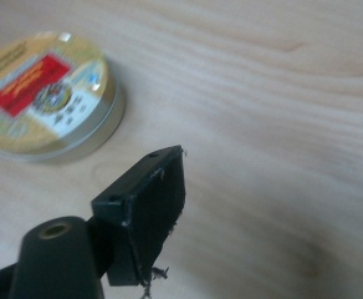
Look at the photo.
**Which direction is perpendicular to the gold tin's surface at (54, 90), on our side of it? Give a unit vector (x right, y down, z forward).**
(-0.23, -0.38, -0.90)

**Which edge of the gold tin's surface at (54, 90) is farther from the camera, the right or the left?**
The left edge

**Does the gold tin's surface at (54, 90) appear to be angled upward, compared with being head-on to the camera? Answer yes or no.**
Yes

